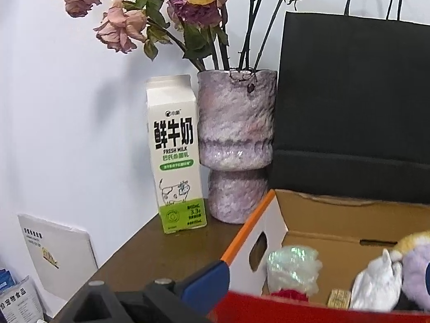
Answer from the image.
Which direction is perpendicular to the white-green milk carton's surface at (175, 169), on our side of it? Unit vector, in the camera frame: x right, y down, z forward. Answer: [0.26, 0.23, -0.94]
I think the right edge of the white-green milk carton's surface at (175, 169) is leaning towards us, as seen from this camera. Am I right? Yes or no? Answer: no
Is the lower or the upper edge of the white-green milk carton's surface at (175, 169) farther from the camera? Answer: lower
